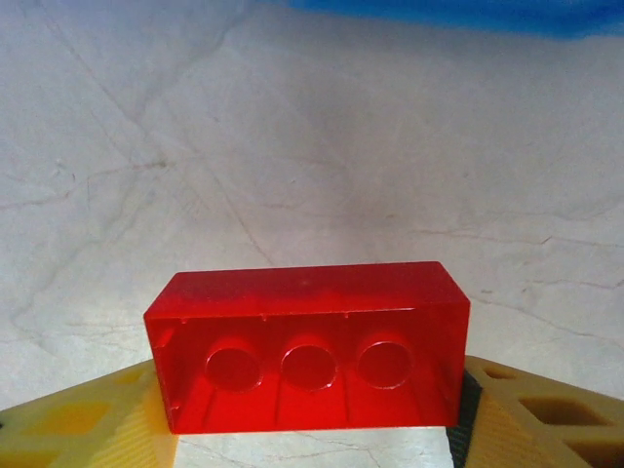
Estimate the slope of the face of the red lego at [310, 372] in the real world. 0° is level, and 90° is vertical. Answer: 1 deg
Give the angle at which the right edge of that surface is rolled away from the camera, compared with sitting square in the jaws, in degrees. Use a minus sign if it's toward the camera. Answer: -1
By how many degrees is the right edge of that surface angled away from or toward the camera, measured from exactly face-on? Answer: 1 deg toward the camera
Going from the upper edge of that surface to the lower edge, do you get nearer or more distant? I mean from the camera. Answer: More distant
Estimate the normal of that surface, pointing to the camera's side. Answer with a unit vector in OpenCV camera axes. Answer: [-0.01, 0.29, -0.96]
